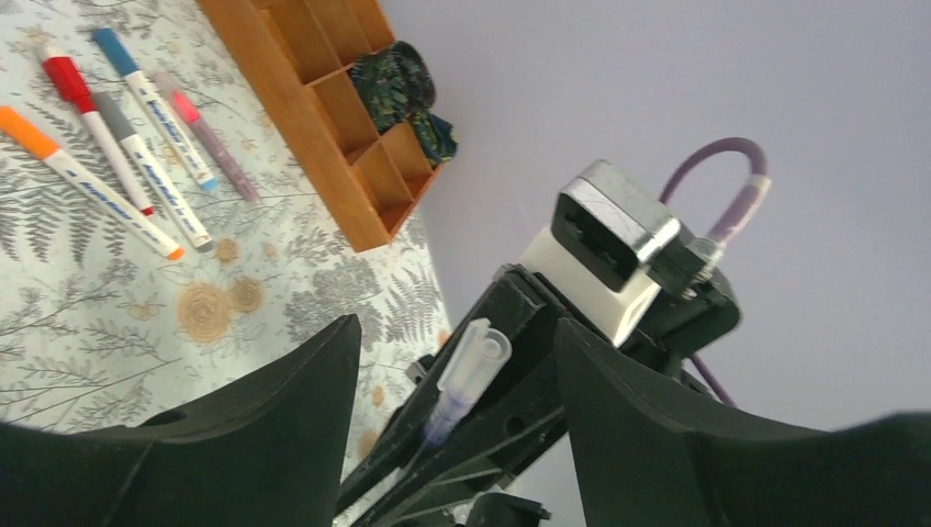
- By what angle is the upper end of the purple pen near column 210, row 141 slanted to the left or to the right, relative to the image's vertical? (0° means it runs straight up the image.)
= to the left by 38 degrees
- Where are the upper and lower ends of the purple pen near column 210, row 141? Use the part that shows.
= column 157, row 73 and column 256, row 201
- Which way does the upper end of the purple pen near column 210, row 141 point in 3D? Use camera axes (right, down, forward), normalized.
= [-0.43, -0.77, -0.47]
